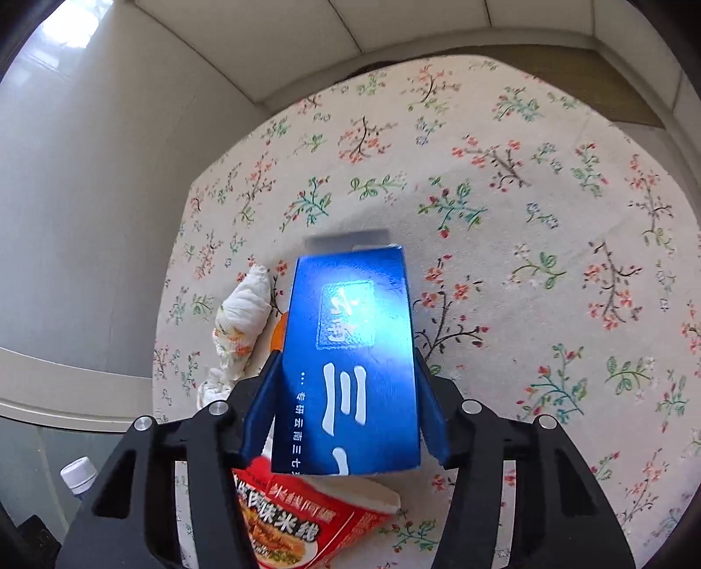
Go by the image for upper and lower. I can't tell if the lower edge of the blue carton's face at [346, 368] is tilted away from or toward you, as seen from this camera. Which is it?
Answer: toward
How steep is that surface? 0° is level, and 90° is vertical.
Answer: 26 deg
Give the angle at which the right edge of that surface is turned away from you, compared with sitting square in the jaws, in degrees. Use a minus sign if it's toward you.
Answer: -11
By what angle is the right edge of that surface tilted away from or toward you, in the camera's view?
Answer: toward by 11 deg
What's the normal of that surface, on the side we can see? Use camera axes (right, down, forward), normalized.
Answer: x=-0.17, y=-0.61, z=-0.77
